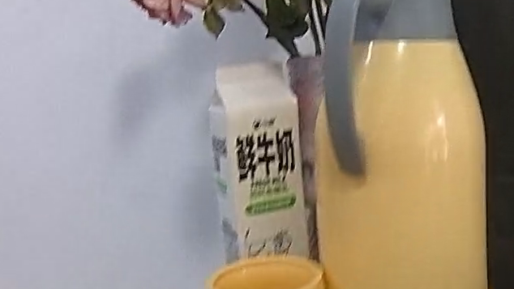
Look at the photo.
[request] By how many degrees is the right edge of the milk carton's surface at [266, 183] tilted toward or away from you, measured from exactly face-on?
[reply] 18° away from me
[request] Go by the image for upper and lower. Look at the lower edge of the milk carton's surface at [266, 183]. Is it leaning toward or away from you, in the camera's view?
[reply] Away from me
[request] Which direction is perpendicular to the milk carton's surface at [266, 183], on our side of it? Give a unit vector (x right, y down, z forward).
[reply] (0.29, 0.09, -0.95)
